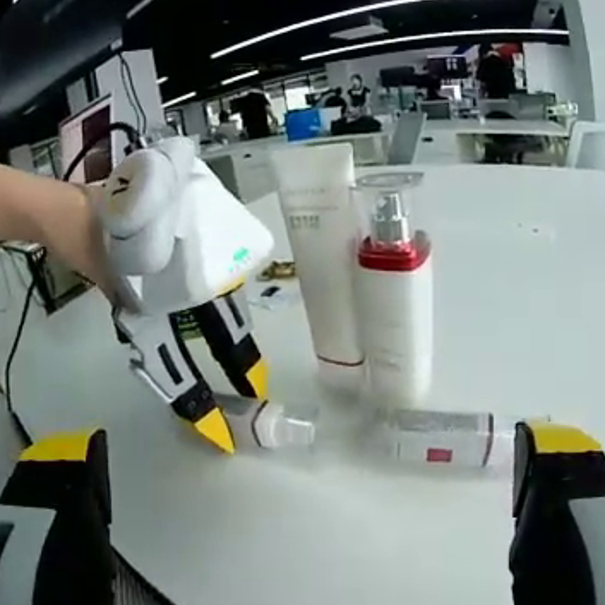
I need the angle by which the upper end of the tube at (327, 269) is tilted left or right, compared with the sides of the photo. left by 8 degrees
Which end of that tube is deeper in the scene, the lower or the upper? lower
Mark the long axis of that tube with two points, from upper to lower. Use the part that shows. (309, 143) and (343, 394)
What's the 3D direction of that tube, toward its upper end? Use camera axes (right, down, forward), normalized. (-0.15, -0.89, -0.43)
